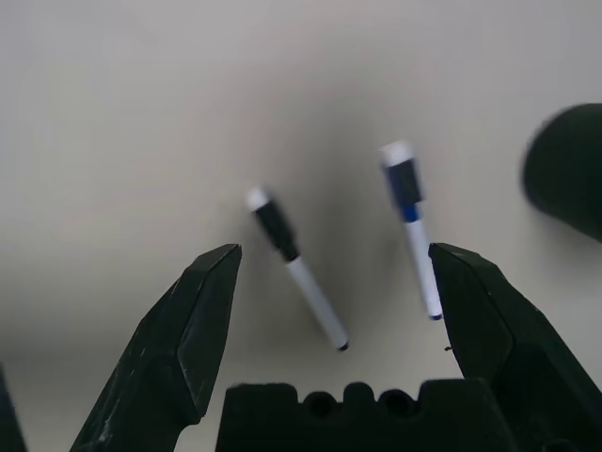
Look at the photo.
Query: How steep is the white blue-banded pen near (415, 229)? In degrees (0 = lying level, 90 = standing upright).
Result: 4°.
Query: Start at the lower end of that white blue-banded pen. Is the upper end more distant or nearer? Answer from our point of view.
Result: Nearer.
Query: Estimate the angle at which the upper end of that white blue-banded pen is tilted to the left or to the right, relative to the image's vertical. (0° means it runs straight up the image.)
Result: Left by 14°.
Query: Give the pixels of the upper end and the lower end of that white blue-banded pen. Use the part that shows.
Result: (393, 142) and (437, 319)
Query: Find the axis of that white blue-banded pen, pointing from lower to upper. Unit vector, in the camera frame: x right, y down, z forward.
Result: (-0.35, -0.79, -0.50)
